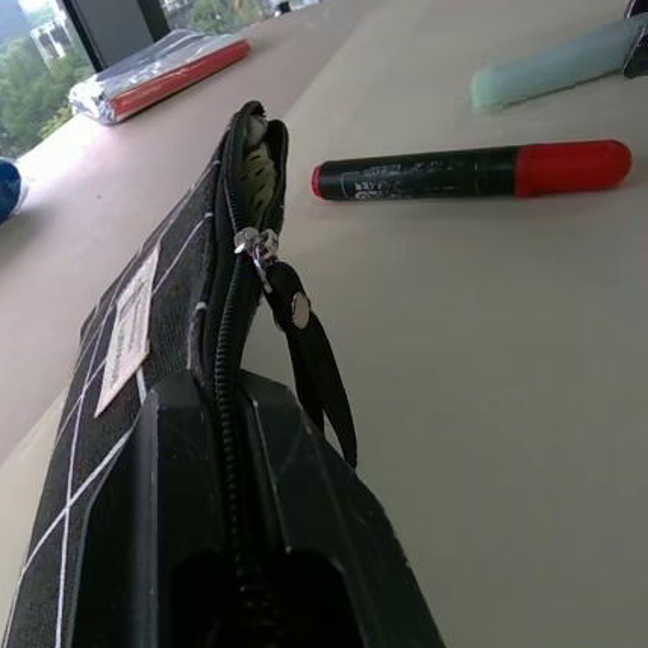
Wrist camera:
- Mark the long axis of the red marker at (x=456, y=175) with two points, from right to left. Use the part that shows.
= (x=631, y=163) and (x=312, y=184)
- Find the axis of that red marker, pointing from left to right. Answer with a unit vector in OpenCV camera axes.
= x=0.85, y=0.11, z=-0.51
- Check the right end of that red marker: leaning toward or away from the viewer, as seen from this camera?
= toward
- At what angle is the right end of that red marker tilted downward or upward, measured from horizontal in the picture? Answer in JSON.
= {"direction": "up", "degrees": 4}
